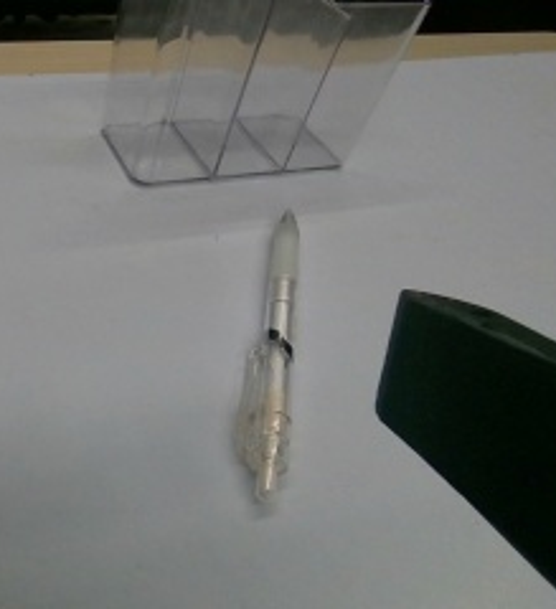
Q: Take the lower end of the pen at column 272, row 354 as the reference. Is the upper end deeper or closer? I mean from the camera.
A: deeper
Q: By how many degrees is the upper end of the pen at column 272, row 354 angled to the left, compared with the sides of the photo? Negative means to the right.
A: -7
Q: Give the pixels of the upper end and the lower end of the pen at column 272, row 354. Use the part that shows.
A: column 289, row 211 and column 254, row 500
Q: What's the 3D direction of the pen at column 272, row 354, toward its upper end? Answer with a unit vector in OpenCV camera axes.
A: x=0.08, y=-0.70, z=0.71
